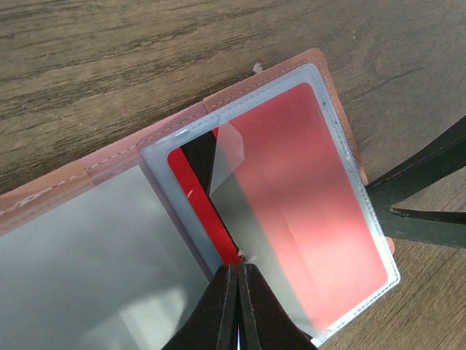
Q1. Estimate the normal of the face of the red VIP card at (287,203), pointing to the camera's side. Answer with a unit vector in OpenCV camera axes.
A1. [0.27, 0.10, -0.96]

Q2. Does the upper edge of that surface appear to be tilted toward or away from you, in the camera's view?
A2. Toward me.

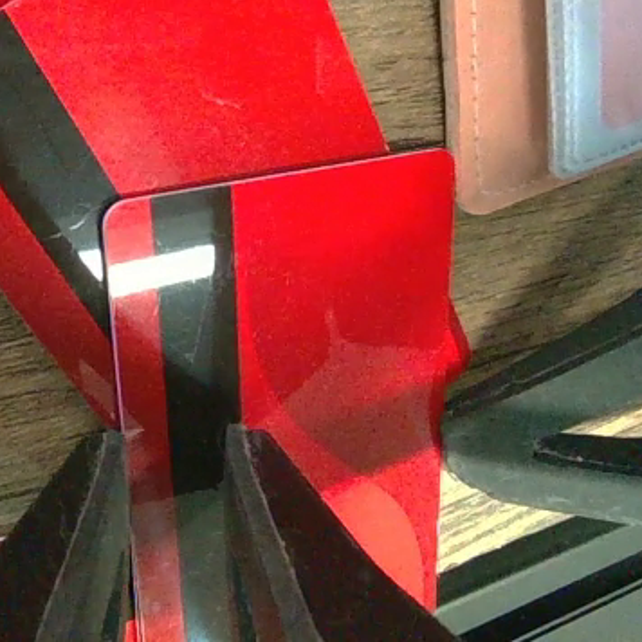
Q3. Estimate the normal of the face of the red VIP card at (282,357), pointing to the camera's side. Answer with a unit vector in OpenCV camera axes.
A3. [0.55, 0.36, -0.75]

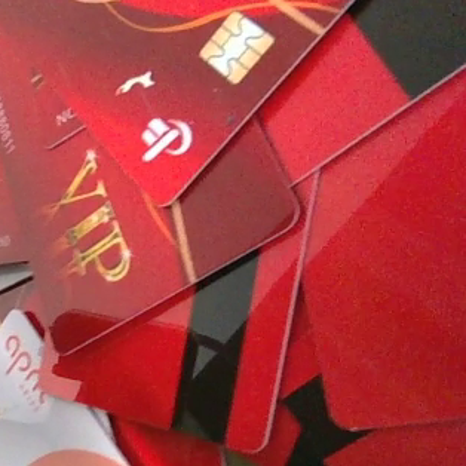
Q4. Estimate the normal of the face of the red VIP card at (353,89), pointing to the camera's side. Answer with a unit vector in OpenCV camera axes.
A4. [-0.44, -0.19, -0.88]

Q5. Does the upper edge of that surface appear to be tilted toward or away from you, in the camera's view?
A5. Away from me.

